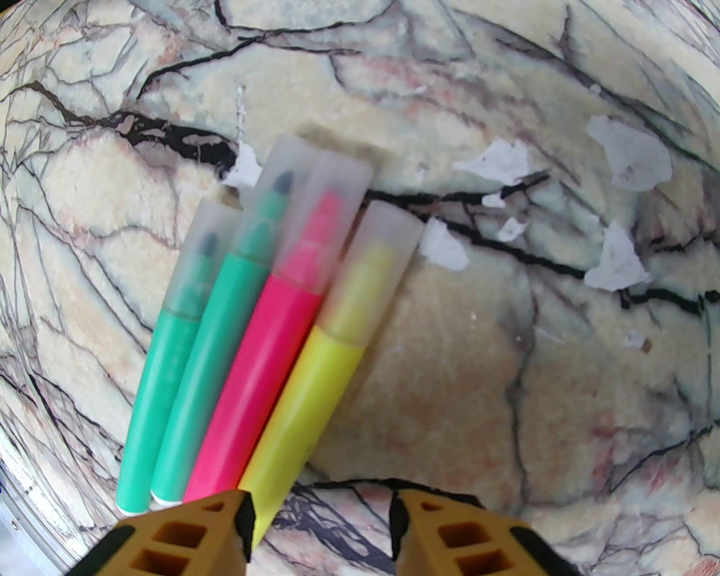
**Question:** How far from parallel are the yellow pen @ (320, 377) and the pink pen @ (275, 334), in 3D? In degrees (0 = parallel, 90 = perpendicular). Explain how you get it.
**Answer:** Ends: lower (238, 539); upper (398, 208)
Axis, upper to lower (right, down, forward): x=-0.42, y=0.91, z=0.04
Other ends: upper (354, 158); lower (203, 509)
Other axis, lower to upper: x=0.41, y=-0.91, z=-0.04
Result: 1 degree

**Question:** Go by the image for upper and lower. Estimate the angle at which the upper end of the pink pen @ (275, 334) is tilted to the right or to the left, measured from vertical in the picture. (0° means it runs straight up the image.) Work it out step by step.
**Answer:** Ends: upper (354, 158); lower (203, 509)
Result: Right by 23 degrees

